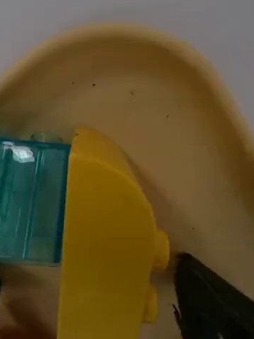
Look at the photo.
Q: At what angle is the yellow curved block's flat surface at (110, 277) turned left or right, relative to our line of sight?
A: right by 7°
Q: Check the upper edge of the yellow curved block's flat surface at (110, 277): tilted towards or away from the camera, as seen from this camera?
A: towards
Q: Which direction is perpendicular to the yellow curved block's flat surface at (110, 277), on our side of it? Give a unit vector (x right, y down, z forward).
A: [0.16, 0.24, -0.96]
